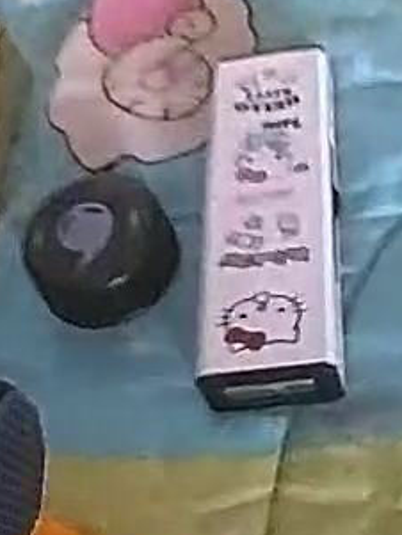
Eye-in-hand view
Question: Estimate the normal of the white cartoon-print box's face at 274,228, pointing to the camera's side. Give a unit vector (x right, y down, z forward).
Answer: [-0.24, -0.56, -0.79]

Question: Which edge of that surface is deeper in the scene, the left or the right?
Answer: the left edge

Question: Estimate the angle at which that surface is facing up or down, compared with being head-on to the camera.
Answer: 37° up

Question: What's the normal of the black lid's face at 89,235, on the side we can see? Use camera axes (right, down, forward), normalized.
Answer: [-0.26, -0.51, -0.82]

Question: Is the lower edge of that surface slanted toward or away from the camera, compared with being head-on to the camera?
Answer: toward the camera

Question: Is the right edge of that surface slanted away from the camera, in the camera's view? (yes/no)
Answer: no

